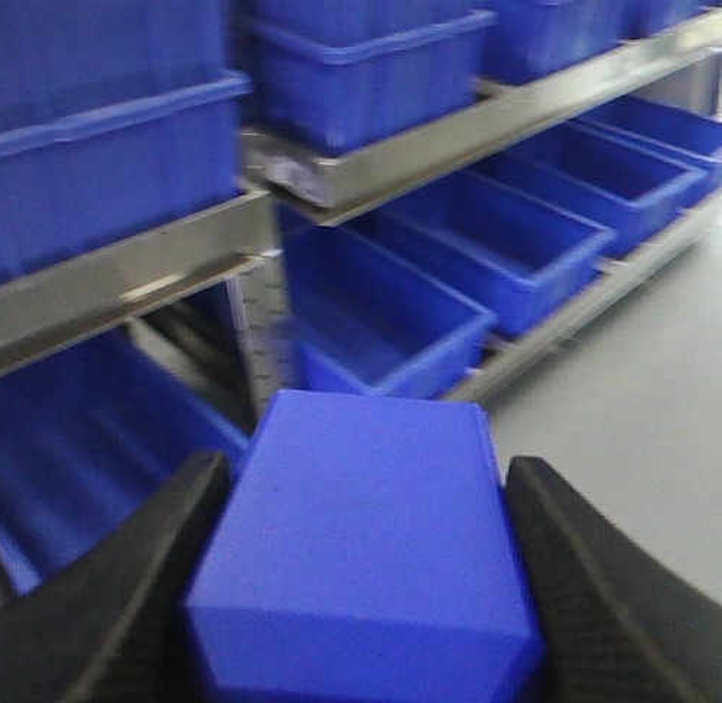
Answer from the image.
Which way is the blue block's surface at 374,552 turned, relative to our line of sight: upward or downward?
upward
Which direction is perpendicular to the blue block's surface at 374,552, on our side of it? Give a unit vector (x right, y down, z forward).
[0.03, -0.93, -0.37]
